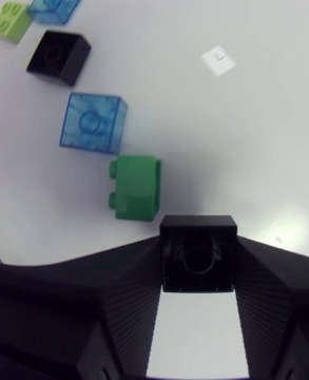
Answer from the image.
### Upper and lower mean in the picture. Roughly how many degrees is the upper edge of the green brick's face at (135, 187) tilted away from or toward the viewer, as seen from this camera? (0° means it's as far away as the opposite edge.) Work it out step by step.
Normal (right, down, forward): x=-0.11, y=0.08, z=-0.99
Result: 4 degrees toward

